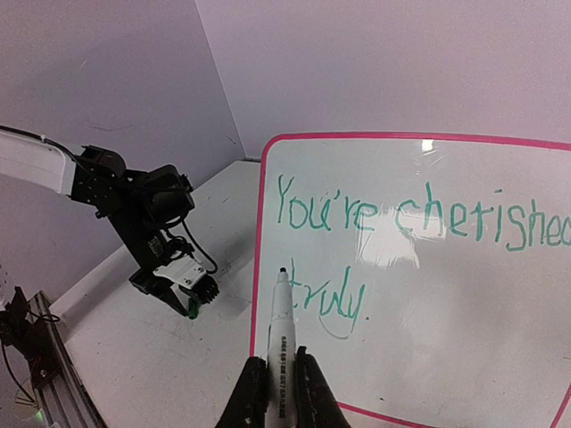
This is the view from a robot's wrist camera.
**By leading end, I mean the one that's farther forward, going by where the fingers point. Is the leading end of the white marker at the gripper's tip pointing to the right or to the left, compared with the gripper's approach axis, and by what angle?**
right by 1°

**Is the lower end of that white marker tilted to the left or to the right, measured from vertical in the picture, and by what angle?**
left by 1°

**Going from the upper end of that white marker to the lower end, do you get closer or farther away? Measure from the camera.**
closer

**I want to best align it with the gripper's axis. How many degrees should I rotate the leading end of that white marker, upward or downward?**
turn it up by 4°

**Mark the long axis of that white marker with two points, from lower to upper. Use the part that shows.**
(x=281, y=427) and (x=283, y=267)

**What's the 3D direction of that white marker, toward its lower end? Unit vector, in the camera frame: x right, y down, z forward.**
[0.00, 0.39, -0.92]

